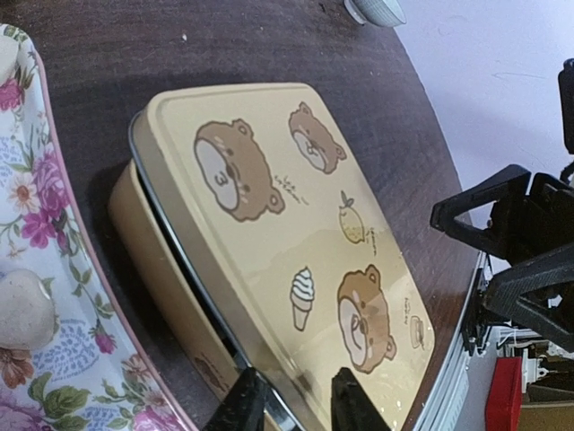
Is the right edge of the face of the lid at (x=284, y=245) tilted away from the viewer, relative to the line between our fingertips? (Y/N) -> Y
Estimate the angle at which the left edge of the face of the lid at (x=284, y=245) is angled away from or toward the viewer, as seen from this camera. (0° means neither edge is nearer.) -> 44° toward the viewer.
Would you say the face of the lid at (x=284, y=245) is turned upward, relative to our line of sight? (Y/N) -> Y
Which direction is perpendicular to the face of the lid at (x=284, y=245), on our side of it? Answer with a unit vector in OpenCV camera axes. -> [0.69, -0.29, -0.67]
